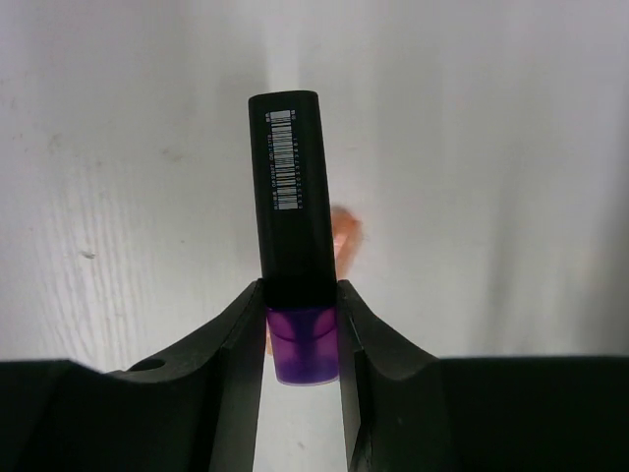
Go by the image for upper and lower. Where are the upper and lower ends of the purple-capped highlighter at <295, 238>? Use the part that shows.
<283, 92> and <307, 385>
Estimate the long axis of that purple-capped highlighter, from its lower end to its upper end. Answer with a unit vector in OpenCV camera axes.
(-0.08, -1.00, -0.01)
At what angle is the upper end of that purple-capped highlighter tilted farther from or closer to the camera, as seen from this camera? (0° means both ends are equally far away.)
Closer by 1 degree
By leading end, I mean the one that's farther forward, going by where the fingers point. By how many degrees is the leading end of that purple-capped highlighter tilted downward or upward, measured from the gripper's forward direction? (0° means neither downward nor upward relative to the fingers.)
Up by 41 degrees
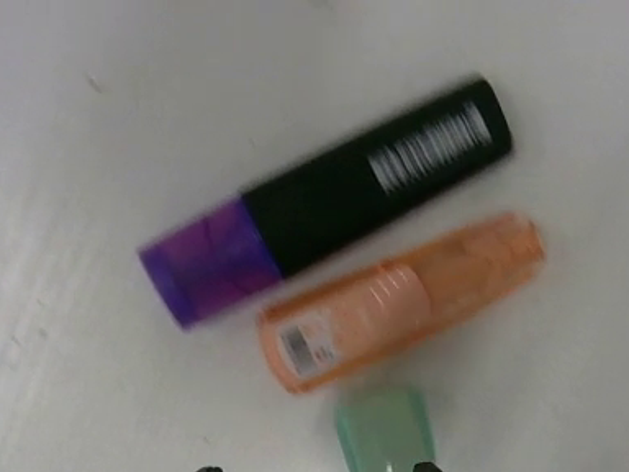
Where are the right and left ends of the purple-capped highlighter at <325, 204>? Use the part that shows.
<500, 106> and <162, 297>
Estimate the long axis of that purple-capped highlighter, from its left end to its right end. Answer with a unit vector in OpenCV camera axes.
(0.87, -0.48, 0.04)
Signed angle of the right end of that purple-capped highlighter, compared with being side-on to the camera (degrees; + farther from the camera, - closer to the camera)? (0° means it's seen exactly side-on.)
5
